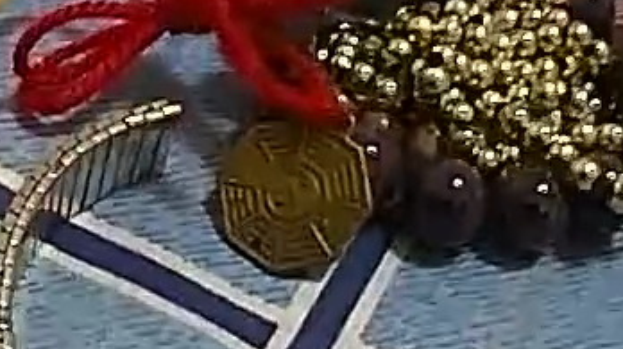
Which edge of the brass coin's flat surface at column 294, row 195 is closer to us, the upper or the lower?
lower
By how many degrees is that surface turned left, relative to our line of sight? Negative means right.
11
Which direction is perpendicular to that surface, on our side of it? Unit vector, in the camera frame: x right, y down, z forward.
(-0.18, -0.25, -0.95)
